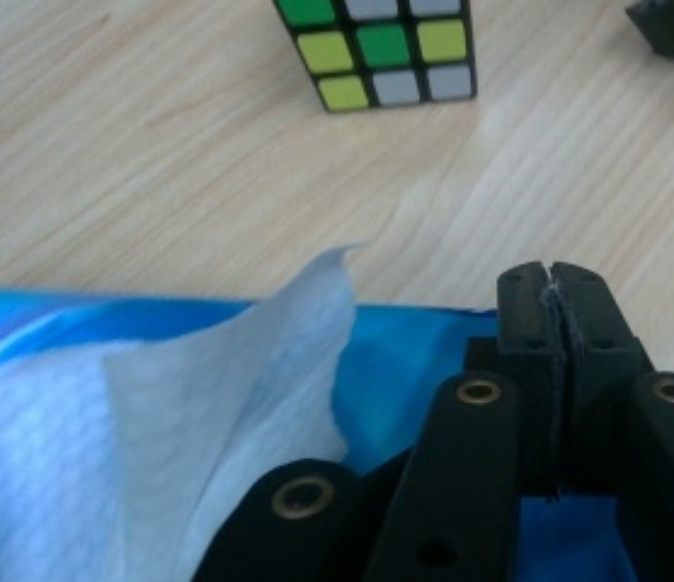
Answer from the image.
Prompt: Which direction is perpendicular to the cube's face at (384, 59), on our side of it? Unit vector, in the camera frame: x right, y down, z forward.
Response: (-0.01, 0.92, -0.40)

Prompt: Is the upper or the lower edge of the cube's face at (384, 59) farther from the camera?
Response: the lower edge

